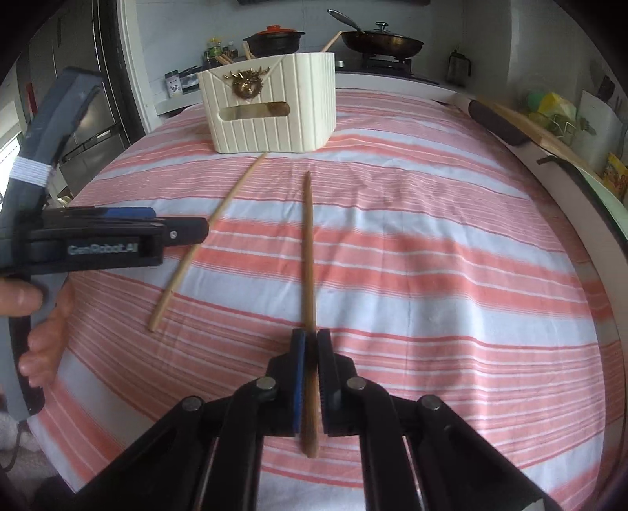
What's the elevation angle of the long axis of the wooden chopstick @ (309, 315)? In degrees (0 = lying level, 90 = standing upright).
1°
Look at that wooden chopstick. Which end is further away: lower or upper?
Upper
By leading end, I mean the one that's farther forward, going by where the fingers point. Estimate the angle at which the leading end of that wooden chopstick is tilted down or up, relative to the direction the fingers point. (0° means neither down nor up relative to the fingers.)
37° up
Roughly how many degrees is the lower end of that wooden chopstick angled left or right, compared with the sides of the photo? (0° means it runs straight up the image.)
1° right
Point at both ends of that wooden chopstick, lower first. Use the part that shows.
(312, 457) and (307, 171)
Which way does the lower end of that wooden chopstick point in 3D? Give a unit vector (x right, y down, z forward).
[0.03, 0.74, -0.67]
